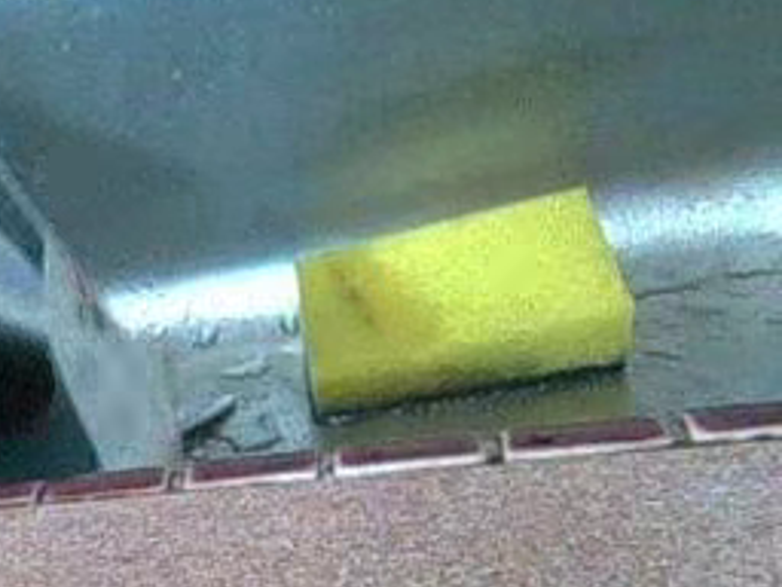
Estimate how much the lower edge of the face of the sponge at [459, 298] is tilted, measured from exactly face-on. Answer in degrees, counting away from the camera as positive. -42
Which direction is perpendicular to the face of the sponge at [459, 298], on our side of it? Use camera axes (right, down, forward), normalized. (-0.15, -0.67, -0.73)
